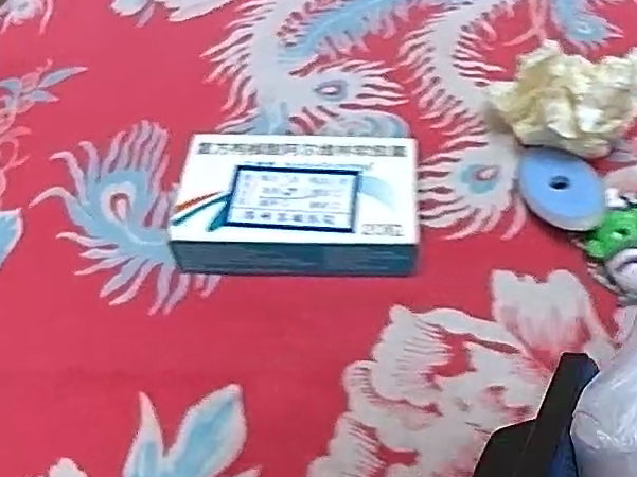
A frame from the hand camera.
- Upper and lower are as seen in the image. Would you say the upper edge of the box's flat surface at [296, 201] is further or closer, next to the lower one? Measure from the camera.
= Further.
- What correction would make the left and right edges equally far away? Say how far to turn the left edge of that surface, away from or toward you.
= Turn it 7 degrees toward me.
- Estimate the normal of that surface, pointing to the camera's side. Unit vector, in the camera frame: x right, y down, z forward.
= (-0.07, -0.60, -0.80)
